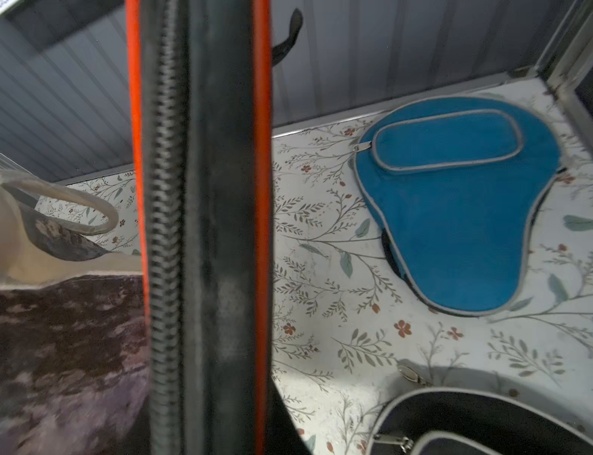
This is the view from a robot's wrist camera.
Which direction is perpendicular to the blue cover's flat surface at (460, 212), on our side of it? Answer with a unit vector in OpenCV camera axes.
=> [-0.21, -0.42, -0.88]
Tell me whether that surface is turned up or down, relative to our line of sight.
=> up
